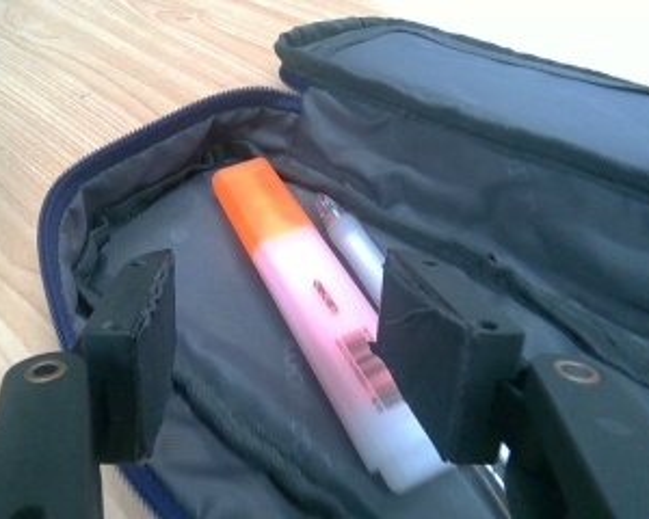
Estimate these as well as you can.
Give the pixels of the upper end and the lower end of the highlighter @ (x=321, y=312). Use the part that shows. (x=235, y=160) and (x=417, y=485)
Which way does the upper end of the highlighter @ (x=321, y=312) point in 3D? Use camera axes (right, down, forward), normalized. (-0.45, -0.75, 0.49)
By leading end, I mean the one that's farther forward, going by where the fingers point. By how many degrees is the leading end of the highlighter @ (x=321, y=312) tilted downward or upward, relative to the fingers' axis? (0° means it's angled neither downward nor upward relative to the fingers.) upward by 35°
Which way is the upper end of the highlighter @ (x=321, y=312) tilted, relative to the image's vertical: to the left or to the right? to the left
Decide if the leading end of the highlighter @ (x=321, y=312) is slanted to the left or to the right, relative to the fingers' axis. to the left
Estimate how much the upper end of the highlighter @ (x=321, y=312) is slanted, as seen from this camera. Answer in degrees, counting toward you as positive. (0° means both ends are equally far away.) -28
